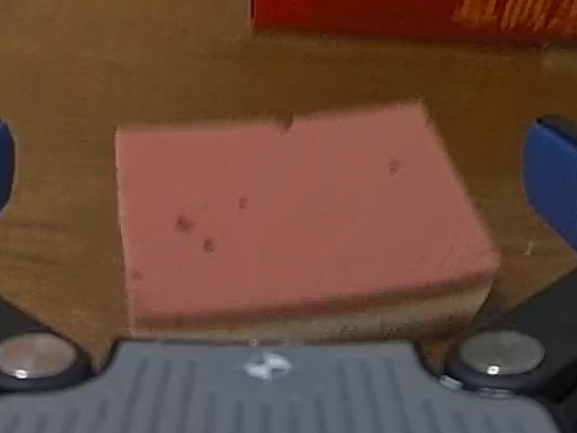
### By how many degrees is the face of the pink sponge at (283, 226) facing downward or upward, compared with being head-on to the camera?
Upward by 41 degrees

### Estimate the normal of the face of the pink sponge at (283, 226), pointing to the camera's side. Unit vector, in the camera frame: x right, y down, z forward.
x=0.08, y=-0.66, z=-0.75

